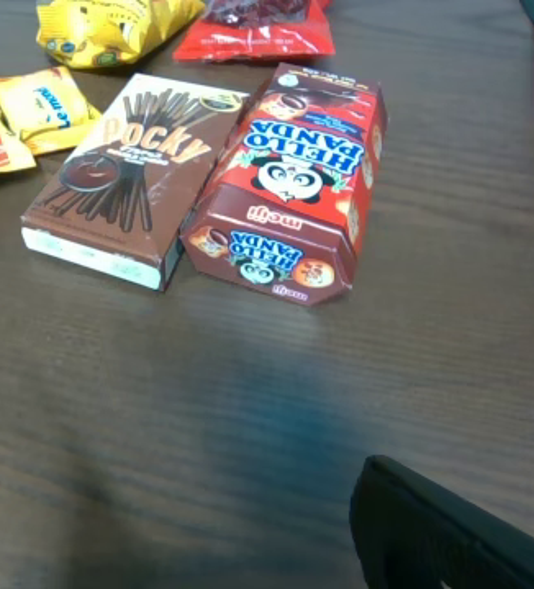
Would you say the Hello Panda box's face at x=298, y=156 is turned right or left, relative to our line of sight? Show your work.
Normal (right, down, forward): (0.22, -0.59, -0.78)
Result: Right.
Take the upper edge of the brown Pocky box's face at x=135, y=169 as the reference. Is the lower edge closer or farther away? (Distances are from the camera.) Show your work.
Normal (right, down, forward): (0.17, -0.60, -0.78)
Result: Closer.
